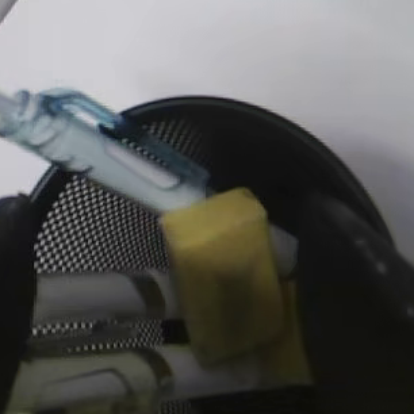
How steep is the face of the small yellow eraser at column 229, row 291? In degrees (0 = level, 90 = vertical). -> 7 degrees
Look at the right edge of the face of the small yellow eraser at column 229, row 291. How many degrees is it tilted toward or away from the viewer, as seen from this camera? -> 8 degrees toward
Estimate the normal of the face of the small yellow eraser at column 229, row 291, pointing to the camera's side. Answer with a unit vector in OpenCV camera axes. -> (-0.17, -0.13, -0.98)
